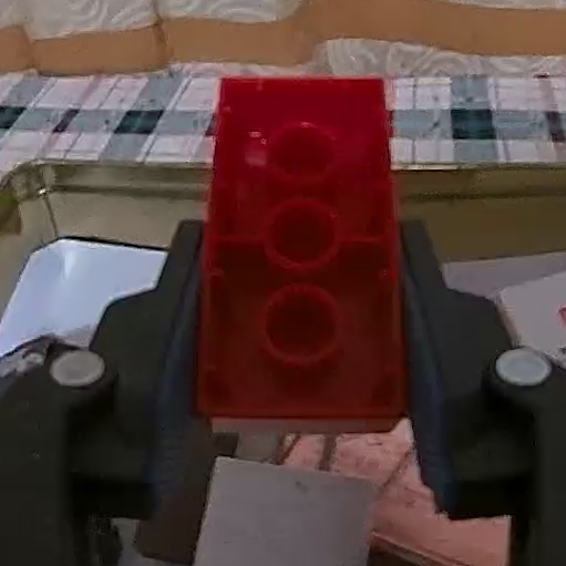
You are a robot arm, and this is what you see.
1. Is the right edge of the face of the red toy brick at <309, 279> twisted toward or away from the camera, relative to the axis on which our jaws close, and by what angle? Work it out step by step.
Normal (right, down, forward): [-0.01, -0.29, -0.96]
Line between the fingertips: [1.00, 0.01, -0.01]
Result: 0 degrees.
